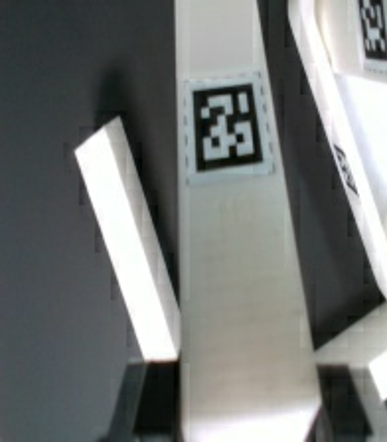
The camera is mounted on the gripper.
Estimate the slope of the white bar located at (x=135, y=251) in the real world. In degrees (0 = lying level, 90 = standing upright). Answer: 0°
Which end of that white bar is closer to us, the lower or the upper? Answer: Upper
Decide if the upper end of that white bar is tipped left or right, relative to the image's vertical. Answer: Left
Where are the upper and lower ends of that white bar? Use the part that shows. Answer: (x=96, y=134) and (x=171, y=363)
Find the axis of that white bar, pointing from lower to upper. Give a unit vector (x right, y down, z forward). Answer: x=-0.44, y=-0.86, z=-0.24
